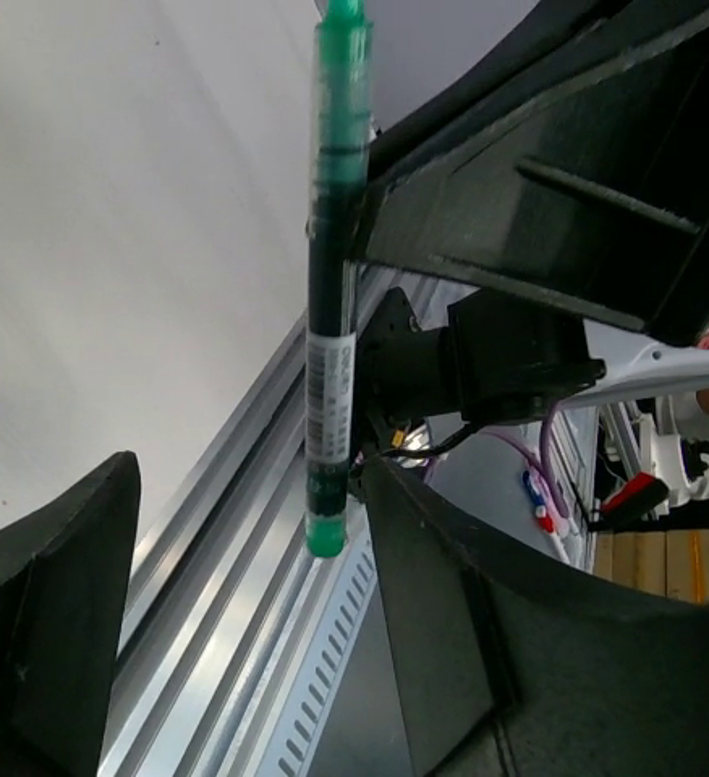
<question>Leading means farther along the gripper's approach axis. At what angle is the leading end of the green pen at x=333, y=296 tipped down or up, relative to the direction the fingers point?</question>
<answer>71° up</answer>
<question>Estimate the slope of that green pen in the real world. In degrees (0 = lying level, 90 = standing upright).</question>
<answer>27°</answer>
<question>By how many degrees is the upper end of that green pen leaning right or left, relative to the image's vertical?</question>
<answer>2° right</answer>
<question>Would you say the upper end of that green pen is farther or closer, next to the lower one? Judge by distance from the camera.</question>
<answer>Closer</answer>
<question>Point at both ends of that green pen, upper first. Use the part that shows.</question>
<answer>x=345, y=0 and x=322, y=557</answer>
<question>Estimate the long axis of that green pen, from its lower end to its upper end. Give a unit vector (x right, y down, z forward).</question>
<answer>[0.06, -0.87, -0.50]</answer>
